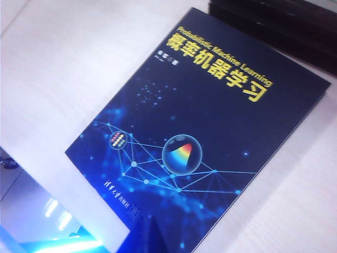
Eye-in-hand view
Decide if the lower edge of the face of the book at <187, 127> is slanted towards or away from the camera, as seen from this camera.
towards the camera
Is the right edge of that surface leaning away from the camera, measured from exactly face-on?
no
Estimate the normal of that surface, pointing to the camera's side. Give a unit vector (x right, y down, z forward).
(-0.26, -0.24, -0.93)
